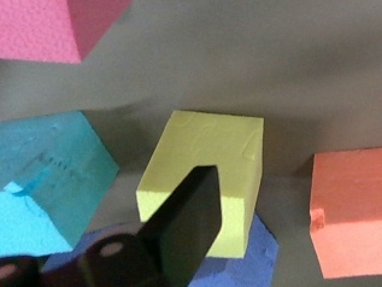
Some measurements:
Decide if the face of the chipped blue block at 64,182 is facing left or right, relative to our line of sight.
right

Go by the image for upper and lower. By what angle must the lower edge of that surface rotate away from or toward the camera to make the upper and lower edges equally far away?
turn it 1° away from the camera

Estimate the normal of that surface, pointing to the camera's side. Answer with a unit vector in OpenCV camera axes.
[0.89, -0.06, -0.45]

